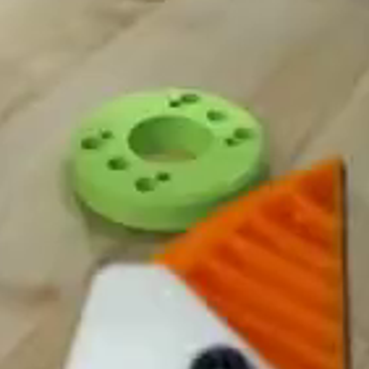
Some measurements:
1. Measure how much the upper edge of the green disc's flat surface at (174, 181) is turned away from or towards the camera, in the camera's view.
51° away from the camera
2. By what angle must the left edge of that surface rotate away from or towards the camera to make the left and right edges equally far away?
turn it 2° towards the camera
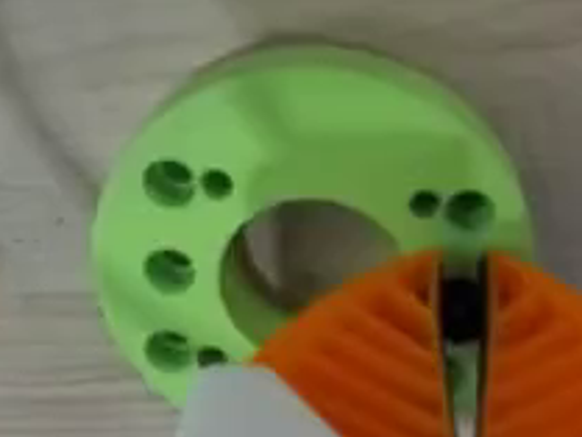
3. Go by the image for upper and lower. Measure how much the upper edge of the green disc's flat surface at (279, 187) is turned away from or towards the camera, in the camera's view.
20° towards the camera
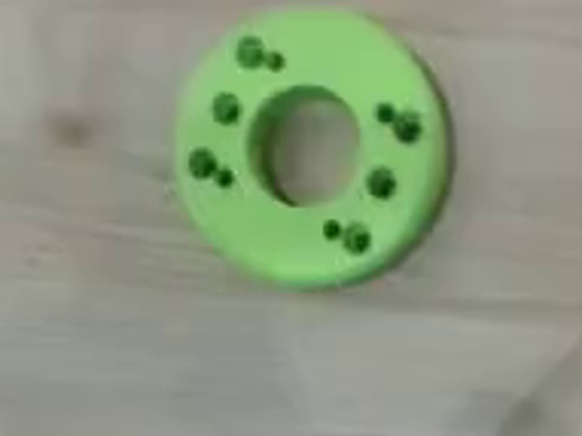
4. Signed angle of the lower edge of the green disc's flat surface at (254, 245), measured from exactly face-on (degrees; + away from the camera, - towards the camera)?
-7
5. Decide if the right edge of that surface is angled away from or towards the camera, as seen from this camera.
towards the camera
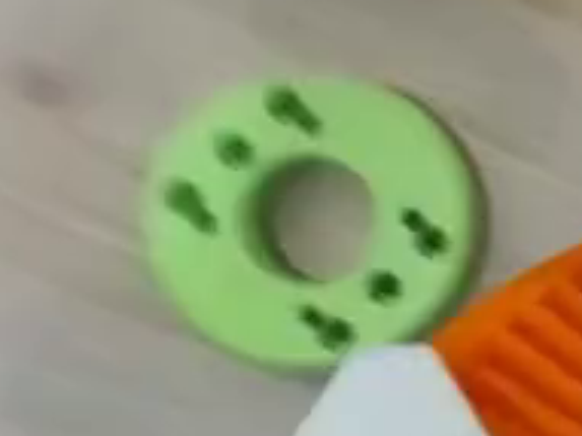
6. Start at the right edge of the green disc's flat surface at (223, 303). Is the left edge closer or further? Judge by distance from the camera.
further
